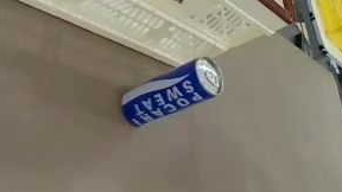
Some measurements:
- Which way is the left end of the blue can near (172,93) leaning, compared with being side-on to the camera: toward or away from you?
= Away from me.
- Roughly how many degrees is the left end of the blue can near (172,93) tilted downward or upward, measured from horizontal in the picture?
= 24 deg downward.
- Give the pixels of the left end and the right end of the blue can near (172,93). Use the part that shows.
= (123,115) and (220,72)
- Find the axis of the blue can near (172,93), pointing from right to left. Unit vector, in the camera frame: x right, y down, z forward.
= (-0.76, 0.33, 0.56)
